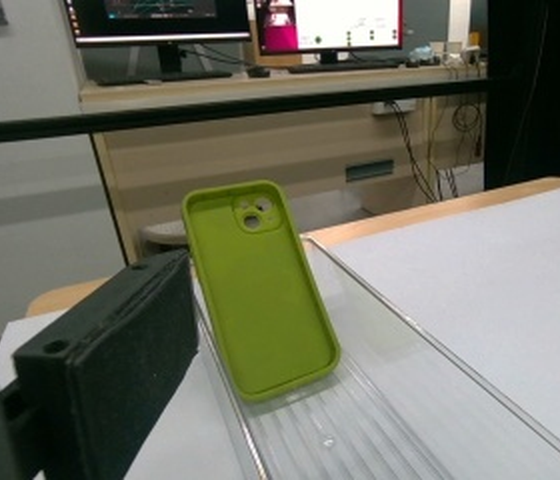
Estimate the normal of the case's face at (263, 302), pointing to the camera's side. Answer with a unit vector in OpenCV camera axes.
(0.14, -0.43, -0.89)
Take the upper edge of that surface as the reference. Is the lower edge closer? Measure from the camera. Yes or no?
yes
